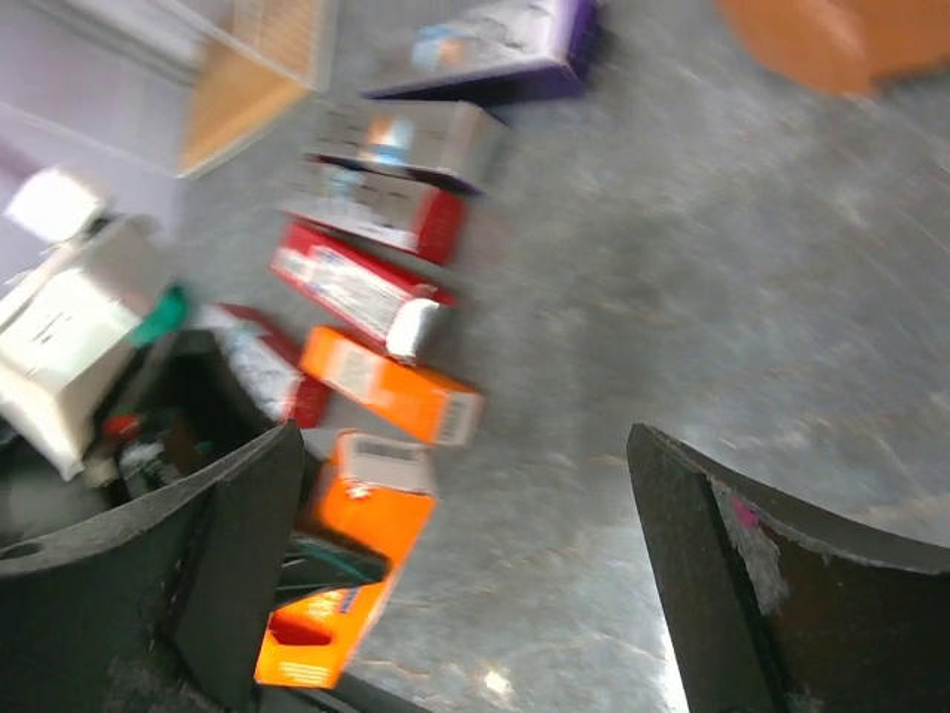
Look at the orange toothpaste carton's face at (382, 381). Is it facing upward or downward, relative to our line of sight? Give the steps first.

Normal (right, down, forward): x=-0.64, y=-0.17, z=-0.75
Result: up

